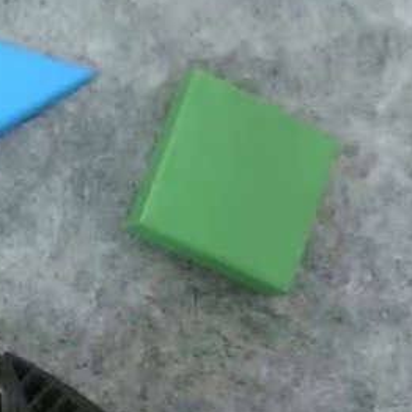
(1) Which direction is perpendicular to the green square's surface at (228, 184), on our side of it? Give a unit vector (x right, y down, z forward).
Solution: (0.42, -0.18, -0.89)
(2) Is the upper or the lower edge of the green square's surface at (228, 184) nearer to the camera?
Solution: the lower edge
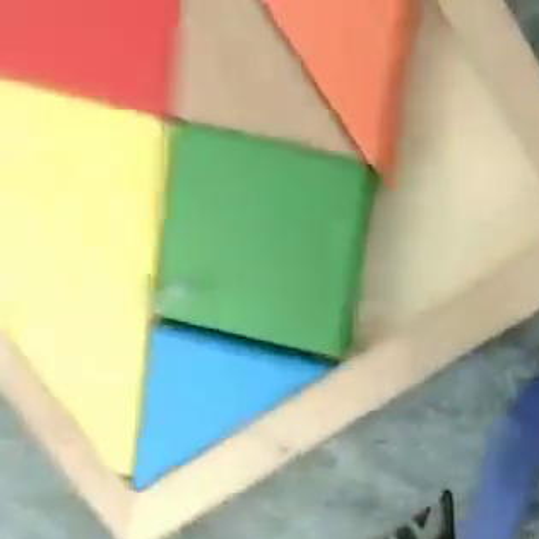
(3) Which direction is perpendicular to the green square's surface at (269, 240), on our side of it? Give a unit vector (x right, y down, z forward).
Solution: (-0.35, 0.07, -0.93)
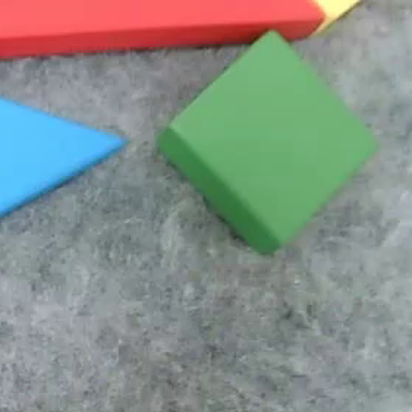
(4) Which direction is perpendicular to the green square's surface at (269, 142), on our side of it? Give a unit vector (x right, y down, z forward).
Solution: (0.41, -0.19, -0.89)
